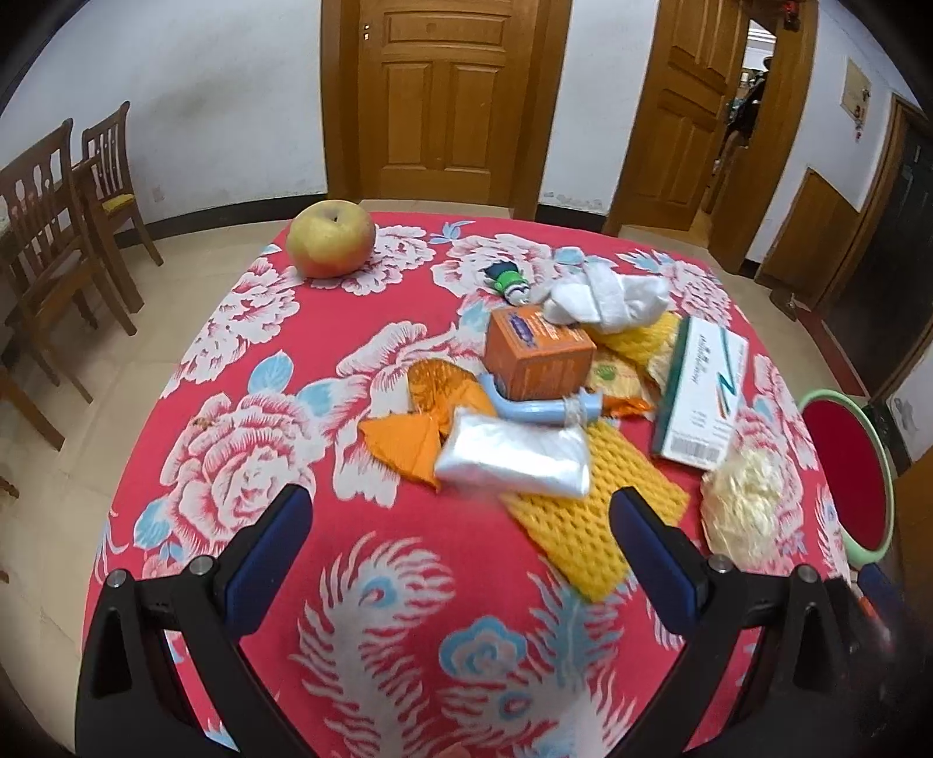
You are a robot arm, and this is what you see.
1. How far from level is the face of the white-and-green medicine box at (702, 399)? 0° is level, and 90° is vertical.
38°
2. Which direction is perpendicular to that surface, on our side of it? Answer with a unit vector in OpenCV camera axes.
(-0.10, -0.07, -0.99)
